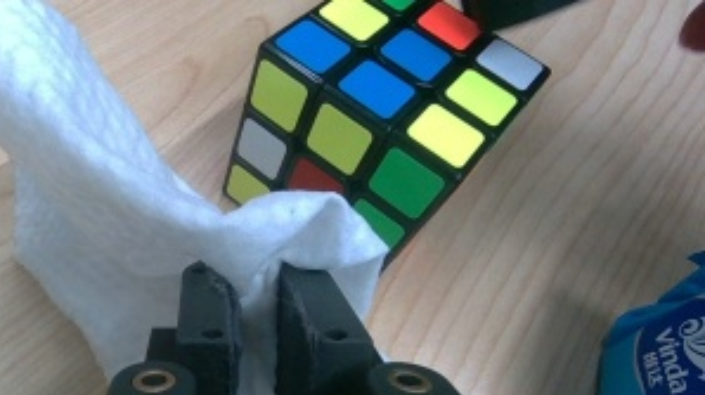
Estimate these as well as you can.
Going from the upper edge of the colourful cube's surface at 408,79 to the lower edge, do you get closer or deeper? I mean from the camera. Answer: Closer.
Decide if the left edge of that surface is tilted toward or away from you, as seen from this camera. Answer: Toward.
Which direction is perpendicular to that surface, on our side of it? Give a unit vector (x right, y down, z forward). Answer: x=0.29, y=-0.57, z=-0.77
